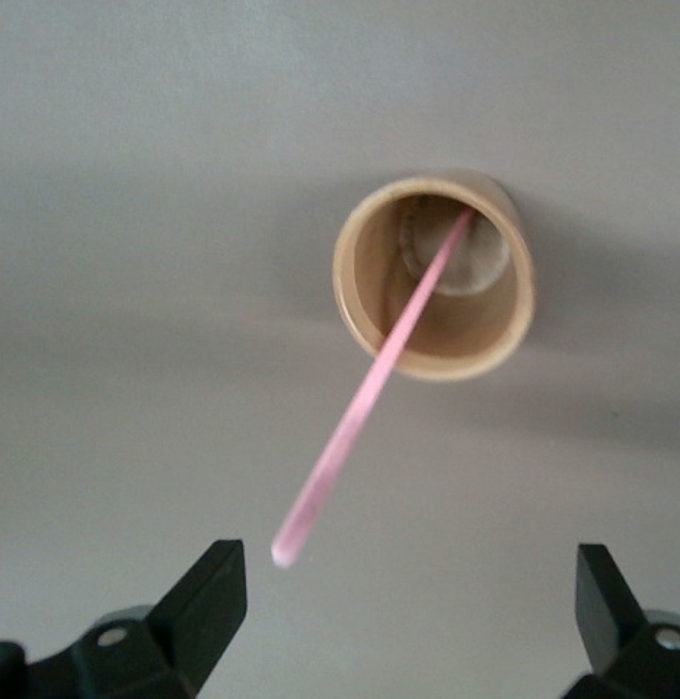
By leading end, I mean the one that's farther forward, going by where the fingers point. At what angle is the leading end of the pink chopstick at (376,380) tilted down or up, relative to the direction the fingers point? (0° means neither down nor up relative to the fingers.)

42 deg up

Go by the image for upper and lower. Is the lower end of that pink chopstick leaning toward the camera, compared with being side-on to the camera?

yep

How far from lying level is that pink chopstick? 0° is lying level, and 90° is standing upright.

59 deg

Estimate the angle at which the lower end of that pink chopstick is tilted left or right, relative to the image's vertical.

28 deg left

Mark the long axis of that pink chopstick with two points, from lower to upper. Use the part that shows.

(276,565) and (469,207)

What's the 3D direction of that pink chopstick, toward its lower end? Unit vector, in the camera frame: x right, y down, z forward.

[-0.43, 0.71, -0.56]

